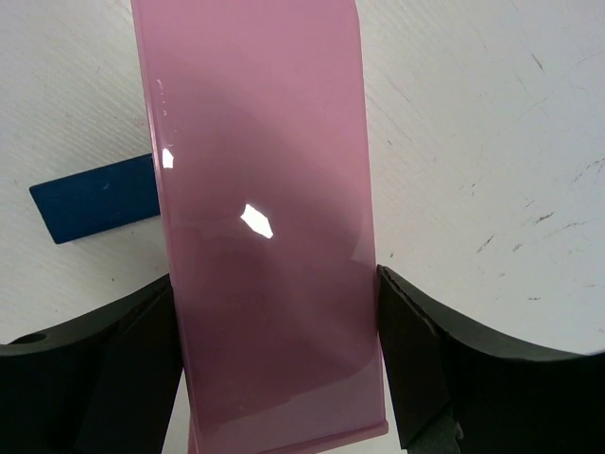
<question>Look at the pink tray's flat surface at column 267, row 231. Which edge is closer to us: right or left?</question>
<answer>the left edge</answer>
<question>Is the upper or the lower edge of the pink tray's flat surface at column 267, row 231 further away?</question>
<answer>the lower edge</answer>
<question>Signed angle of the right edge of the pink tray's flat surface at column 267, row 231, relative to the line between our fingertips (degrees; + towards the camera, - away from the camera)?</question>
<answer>-16</answer>
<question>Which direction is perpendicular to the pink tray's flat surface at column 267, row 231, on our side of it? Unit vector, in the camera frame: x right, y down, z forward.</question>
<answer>(0.27, 0.13, -0.96)</answer>
